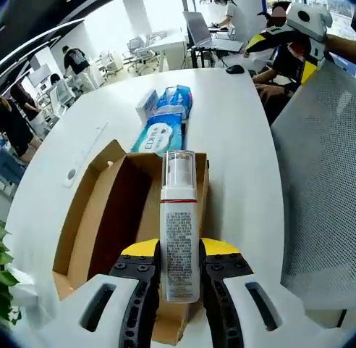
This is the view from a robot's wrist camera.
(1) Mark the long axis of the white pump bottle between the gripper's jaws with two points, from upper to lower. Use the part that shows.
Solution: x=179, y=150 and x=179, y=304
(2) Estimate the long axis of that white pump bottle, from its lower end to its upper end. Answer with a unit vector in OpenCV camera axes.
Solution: (0.00, -0.94, 0.35)
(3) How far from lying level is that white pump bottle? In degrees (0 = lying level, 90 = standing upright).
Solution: 12 degrees.
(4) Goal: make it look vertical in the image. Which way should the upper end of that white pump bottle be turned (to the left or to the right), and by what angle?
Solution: 0 degrees.
